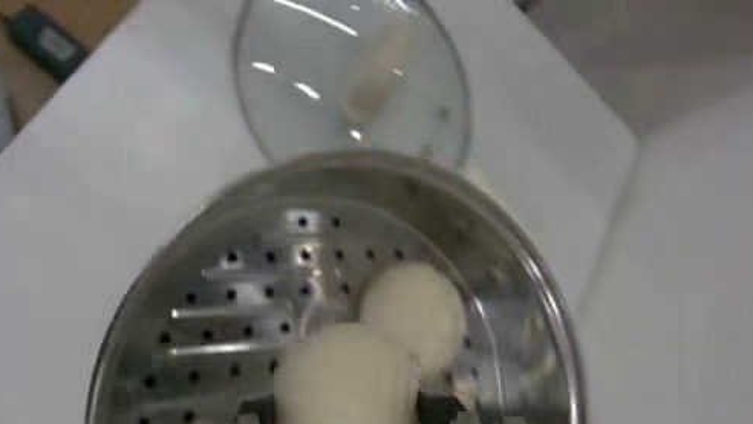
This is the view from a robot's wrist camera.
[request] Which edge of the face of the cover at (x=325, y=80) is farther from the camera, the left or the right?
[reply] Right
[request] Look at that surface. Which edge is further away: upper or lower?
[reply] Upper
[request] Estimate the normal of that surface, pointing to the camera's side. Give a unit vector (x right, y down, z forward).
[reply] [0.49, -0.26, -0.83]
